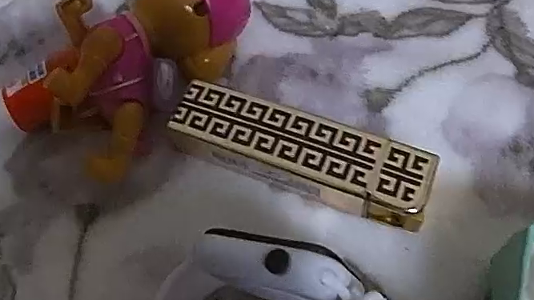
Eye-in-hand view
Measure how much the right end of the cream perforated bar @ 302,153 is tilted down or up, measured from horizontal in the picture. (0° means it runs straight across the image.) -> 20° down
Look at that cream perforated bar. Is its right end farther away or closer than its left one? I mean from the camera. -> Closer
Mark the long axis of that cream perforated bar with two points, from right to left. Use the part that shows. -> 430,201 and 174,106
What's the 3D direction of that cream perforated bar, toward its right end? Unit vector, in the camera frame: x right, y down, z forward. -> x=0.90, y=0.33, z=-0.29
